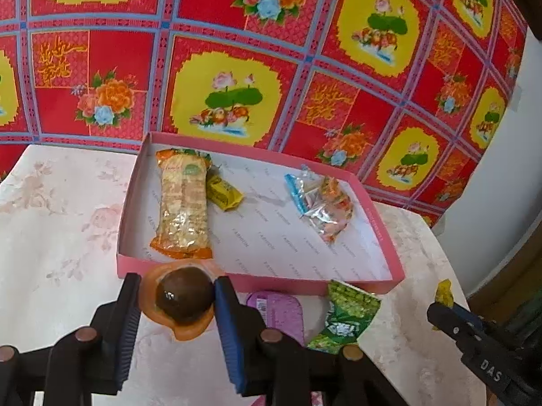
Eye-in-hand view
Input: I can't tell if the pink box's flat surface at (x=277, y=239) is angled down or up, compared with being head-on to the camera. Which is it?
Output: Up.
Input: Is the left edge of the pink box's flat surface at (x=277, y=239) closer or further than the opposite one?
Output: Closer.
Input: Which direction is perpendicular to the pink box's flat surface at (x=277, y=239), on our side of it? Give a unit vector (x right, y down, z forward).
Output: x=0.38, y=-0.69, z=-0.61
